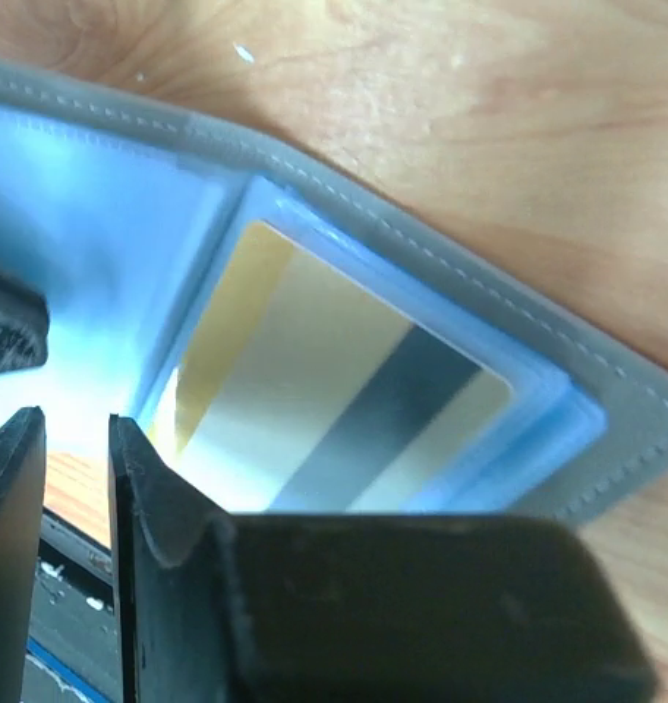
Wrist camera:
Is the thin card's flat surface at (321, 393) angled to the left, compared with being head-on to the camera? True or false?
true
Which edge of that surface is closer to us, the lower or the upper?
upper
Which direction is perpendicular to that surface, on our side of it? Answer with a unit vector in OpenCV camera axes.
[-0.34, 0.41, -0.85]
